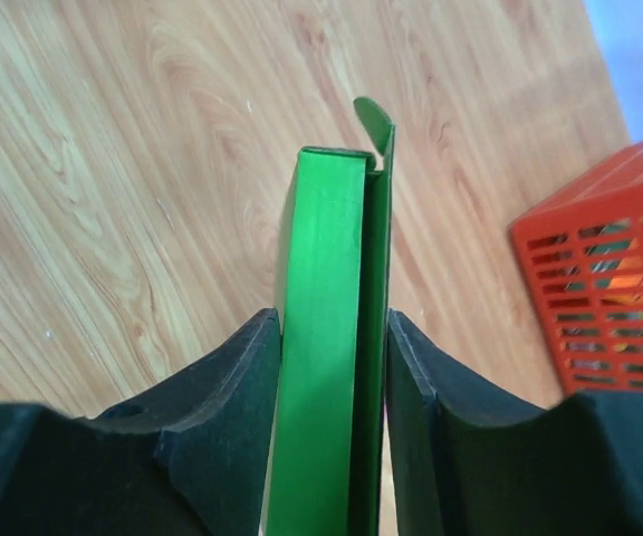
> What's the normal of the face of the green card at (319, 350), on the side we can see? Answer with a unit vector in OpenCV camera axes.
x=0.02, y=-0.27, z=-0.96
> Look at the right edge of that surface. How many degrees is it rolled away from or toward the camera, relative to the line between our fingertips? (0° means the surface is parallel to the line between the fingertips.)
away by 3°
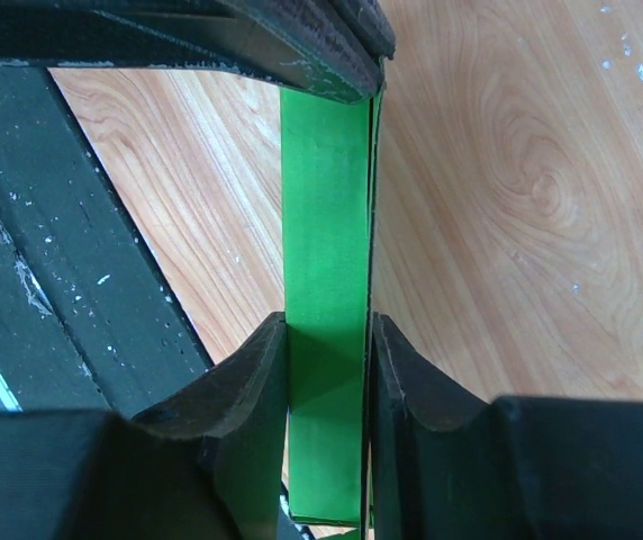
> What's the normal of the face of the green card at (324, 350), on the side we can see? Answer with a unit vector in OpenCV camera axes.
x=-0.18, y=0.19, z=-0.97
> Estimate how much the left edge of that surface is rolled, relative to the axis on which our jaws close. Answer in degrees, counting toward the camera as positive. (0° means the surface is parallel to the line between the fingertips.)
-9
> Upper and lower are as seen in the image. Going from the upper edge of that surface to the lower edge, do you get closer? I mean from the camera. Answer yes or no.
no
